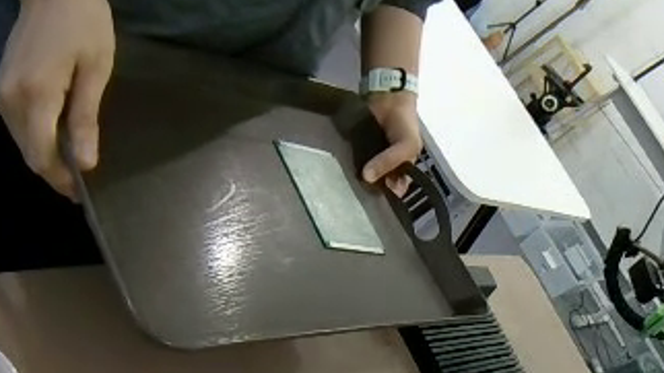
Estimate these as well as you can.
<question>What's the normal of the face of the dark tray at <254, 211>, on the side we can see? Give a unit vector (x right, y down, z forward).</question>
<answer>x=0.66, y=-0.59, z=-0.45</answer>
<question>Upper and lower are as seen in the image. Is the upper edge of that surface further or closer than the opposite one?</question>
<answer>Further.</answer>
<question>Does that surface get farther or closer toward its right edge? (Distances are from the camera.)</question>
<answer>Farther.</answer>
